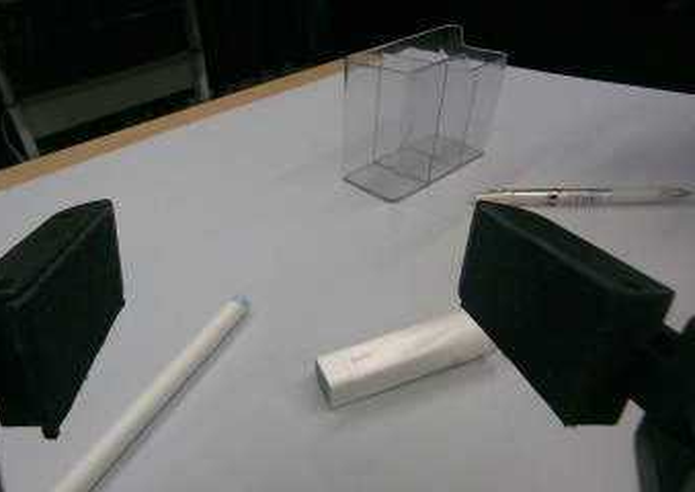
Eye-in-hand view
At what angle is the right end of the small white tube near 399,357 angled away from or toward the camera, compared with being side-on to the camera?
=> 20° away
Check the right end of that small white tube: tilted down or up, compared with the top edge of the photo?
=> up
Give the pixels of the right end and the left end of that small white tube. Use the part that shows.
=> 484,328 and 320,384
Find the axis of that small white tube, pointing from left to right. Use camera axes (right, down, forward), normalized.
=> [0.91, -0.28, 0.31]
